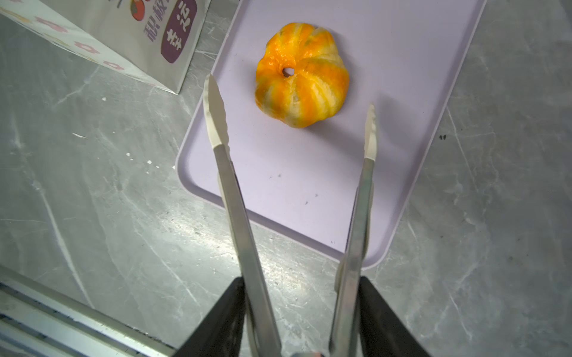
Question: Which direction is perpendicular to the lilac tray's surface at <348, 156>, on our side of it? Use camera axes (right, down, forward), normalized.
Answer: x=-0.04, y=0.03, z=-1.00

